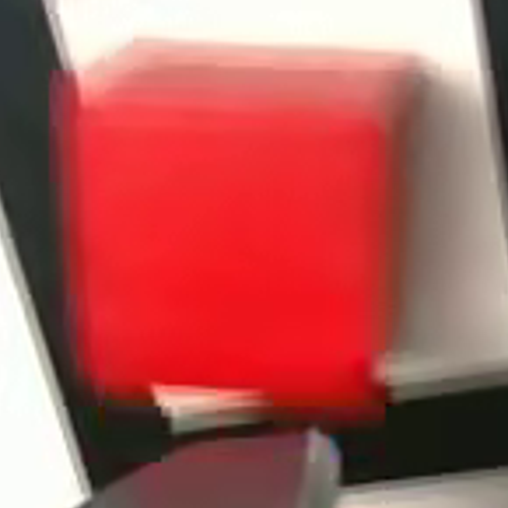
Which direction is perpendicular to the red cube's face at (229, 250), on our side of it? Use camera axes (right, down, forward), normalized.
[-0.20, 0.27, -0.94]
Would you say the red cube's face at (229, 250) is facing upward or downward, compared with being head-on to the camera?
Downward
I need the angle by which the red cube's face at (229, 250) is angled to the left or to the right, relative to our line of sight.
13° to the left
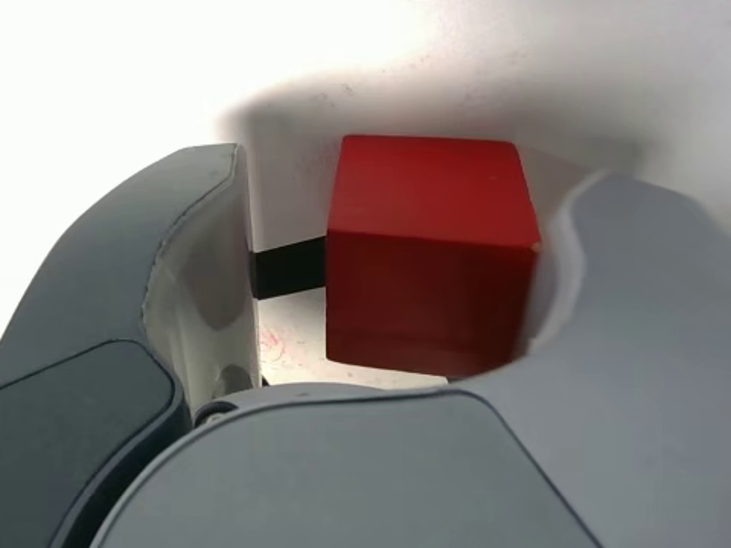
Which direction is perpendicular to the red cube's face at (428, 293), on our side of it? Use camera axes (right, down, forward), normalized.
[-0.12, 0.60, -0.79]
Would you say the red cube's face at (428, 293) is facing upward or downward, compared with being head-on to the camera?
Downward
